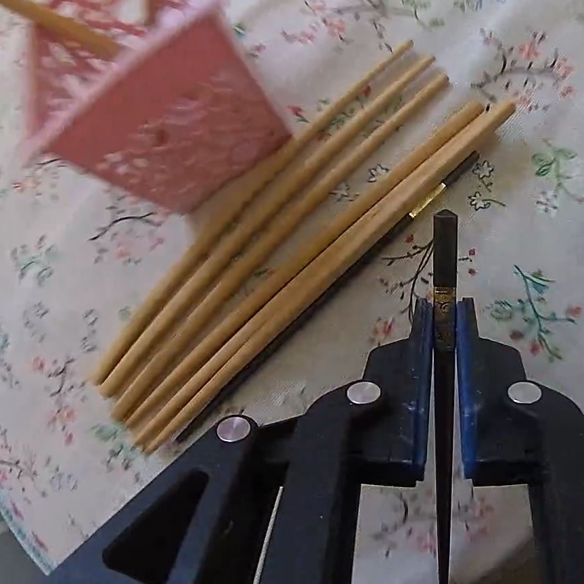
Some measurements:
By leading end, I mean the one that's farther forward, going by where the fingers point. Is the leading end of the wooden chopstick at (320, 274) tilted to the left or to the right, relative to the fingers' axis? Right
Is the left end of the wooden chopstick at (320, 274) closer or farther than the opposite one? Farther
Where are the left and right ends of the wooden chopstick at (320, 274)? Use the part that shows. (141, 450) and (511, 101)
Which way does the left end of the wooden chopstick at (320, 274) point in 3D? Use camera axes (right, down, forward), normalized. (-0.72, 0.67, 0.18)
